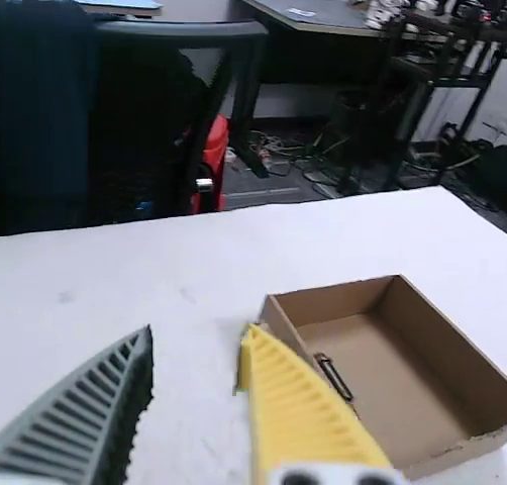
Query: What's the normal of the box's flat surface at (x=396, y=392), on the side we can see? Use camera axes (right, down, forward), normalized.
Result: (0.23, -0.77, -0.60)
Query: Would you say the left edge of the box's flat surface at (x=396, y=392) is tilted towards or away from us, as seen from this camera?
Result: Towards us
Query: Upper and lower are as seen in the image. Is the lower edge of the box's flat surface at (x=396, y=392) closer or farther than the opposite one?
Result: Closer
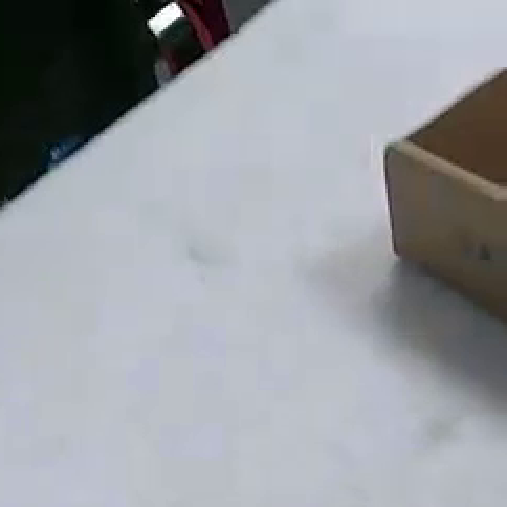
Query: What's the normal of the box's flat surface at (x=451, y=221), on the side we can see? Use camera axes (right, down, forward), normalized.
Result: (-0.79, 0.49, -0.37)
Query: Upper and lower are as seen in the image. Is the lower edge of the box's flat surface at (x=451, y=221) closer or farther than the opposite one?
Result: Farther
